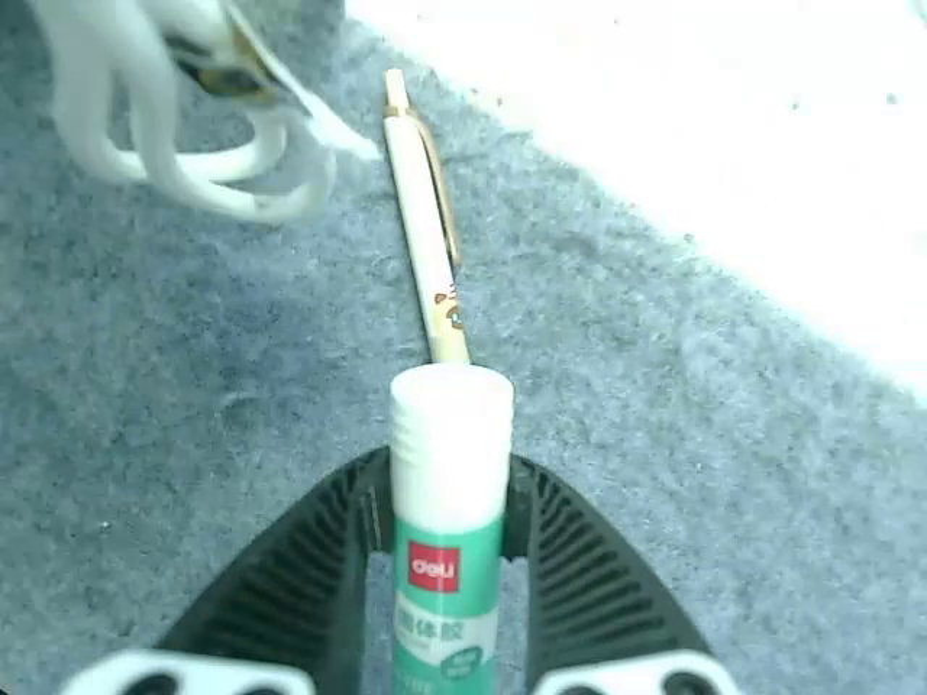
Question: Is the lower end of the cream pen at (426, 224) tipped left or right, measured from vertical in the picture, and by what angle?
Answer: right by 11 degrees

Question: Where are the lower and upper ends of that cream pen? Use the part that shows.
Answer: (453, 365) and (396, 68)

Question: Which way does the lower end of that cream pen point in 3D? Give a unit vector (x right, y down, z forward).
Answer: x=0.19, y=0.98, z=-0.03

